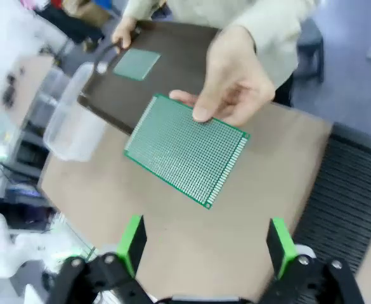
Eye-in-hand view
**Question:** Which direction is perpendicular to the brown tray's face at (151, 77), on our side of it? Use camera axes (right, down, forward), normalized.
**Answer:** x=-0.37, y=-0.30, z=-0.88

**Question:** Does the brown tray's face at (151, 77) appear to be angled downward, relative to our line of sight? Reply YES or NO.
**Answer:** NO

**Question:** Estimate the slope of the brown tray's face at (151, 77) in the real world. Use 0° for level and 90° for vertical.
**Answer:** 2°

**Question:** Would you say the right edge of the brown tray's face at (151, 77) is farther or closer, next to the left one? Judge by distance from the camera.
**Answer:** closer

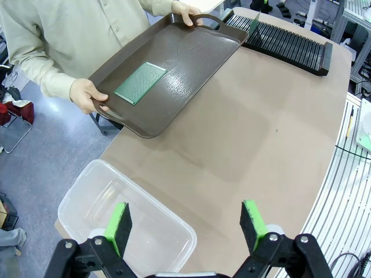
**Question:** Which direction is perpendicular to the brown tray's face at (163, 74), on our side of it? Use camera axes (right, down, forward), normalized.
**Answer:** x=-0.18, y=-0.42, z=-0.89

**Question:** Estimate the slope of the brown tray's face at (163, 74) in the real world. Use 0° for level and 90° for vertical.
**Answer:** 2°

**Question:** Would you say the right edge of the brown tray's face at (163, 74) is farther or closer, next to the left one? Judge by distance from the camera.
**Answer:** closer

